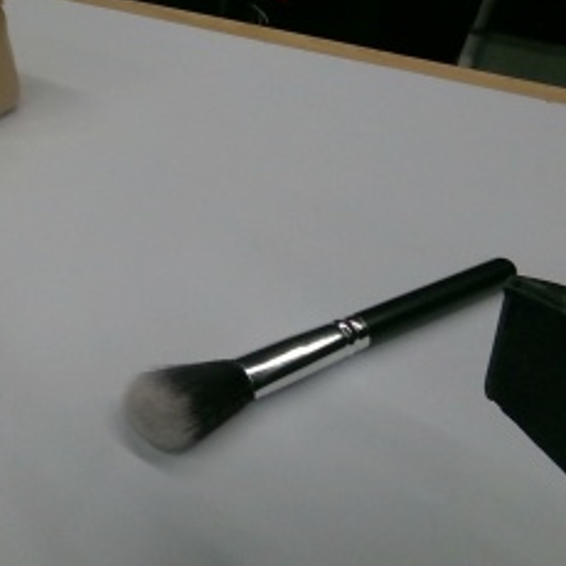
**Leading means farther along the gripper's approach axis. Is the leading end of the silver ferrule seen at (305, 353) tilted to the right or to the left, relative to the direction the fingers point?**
right

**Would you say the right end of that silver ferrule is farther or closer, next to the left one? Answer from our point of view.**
farther

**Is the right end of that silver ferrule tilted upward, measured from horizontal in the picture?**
yes

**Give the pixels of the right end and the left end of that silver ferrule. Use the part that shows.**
(367, 327) and (245, 379)

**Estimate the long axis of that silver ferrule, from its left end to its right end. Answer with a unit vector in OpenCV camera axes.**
x=0.80, y=-0.29, z=0.52

